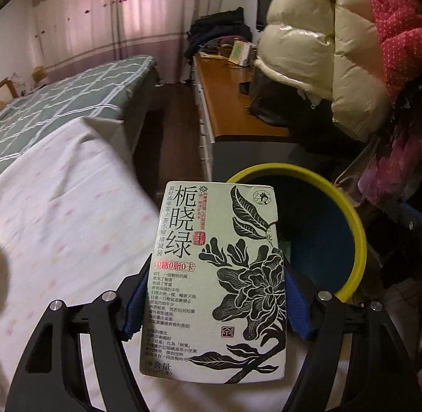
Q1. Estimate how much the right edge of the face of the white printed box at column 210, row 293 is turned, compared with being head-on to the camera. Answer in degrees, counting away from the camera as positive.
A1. 1

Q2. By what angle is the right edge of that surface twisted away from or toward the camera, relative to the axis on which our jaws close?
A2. Away from the camera by 1 deg.

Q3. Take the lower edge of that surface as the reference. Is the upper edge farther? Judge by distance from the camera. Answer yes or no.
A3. Yes.

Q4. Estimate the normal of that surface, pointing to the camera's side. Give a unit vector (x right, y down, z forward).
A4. (0.02, -0.57, -0.82)

